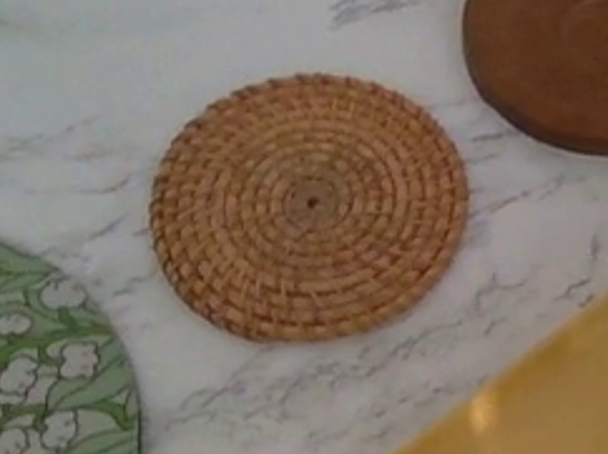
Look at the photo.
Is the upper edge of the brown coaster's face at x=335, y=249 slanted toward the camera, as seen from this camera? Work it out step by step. Normal (right, down, forward): [-0.15, -0.48, -0.87]
Result: nope
